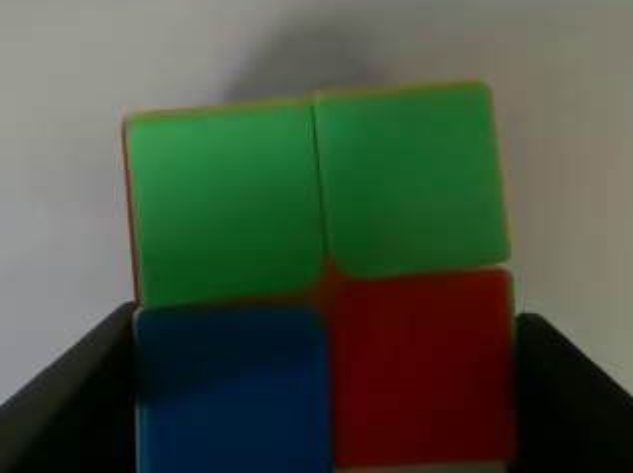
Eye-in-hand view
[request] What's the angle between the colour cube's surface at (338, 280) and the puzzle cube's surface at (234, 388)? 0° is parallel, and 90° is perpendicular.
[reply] 5°
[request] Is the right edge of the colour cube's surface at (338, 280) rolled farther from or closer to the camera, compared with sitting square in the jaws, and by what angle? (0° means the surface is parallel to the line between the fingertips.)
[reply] 2° farther from the camera
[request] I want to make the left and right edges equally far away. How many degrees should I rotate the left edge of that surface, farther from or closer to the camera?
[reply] turn it 2° farther from the camera
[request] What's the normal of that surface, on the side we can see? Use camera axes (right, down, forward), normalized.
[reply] x=0.01, y=-0.02, z=-1.00
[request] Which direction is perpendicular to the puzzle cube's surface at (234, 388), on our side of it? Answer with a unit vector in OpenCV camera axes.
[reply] x=0.02, y=0.06, z=-1.00
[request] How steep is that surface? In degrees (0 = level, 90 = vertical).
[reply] 8°
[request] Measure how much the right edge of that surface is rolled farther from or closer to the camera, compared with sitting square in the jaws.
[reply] 3° farther from the camera
